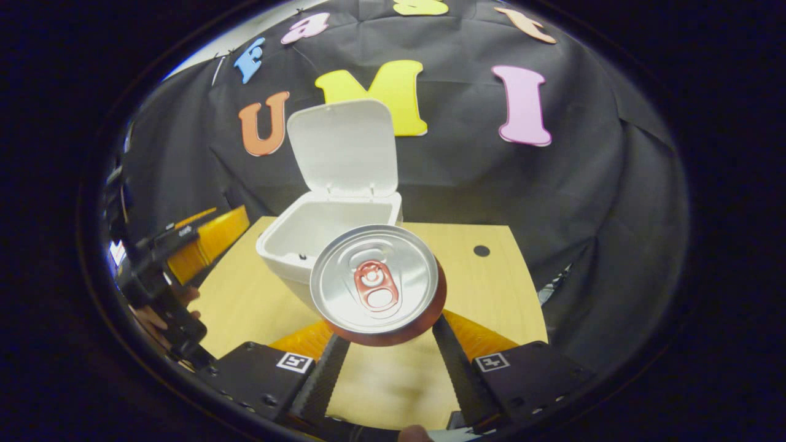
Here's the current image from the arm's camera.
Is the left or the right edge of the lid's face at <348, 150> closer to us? the right edge
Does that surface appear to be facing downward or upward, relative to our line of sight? downward
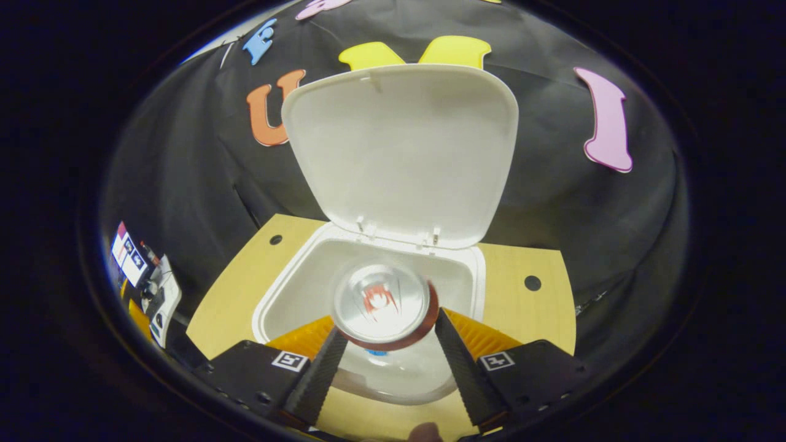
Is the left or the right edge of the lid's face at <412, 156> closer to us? the right edge
